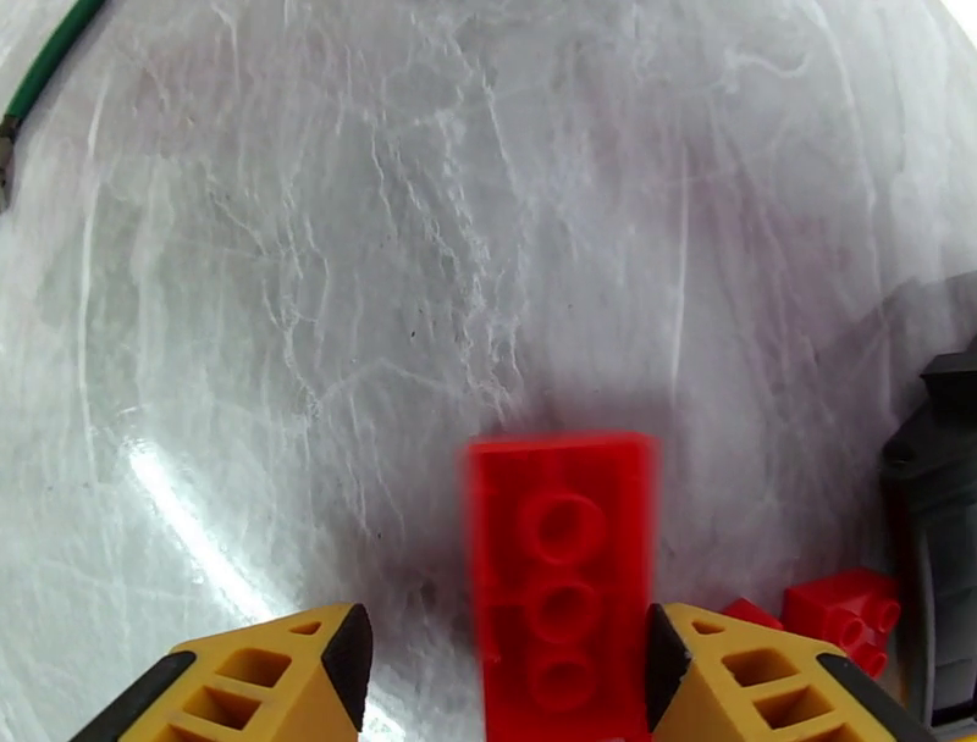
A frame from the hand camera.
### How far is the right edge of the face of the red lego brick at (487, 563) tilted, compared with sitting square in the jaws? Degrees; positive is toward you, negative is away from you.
-2

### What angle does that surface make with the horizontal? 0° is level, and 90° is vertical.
4°

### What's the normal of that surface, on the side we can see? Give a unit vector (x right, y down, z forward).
x=0.00, y=-0.03, z=-1.00

